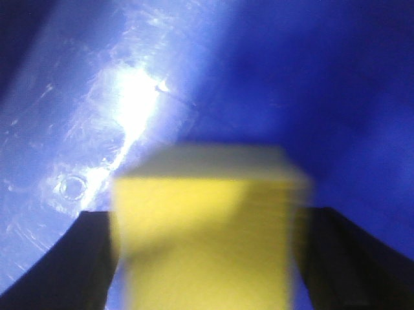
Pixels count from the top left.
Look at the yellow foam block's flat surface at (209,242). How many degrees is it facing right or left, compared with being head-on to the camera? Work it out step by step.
Normal (right, down, forward): (-0.02, 0.12, -0.99)
Result: left by 1 degree
